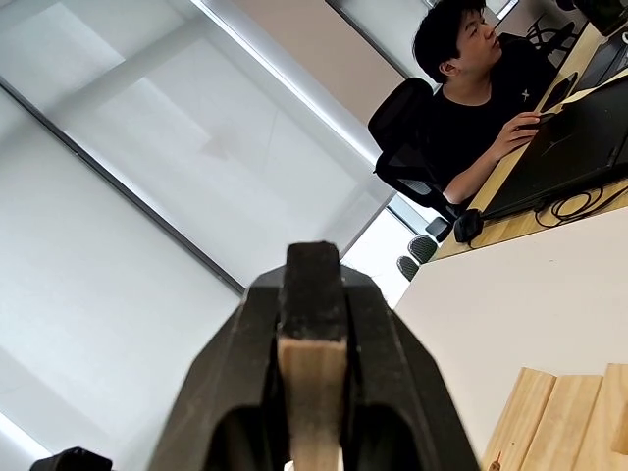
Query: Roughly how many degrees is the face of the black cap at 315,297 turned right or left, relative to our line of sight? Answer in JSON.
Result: {"direction": "left", "degrees": 1}
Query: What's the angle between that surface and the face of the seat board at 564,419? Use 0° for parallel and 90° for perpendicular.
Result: 60°
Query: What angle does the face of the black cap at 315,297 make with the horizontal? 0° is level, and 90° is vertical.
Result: 54°
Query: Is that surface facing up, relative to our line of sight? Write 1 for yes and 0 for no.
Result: 1
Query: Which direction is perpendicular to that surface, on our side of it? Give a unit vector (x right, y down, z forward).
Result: (-0.02, -0.83, -0.56)
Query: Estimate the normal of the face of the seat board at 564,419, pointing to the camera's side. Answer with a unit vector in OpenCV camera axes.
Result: (-0.79, -0.61, 0.03)
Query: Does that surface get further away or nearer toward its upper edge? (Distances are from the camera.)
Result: further away
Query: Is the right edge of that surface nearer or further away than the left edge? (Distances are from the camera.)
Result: nearer
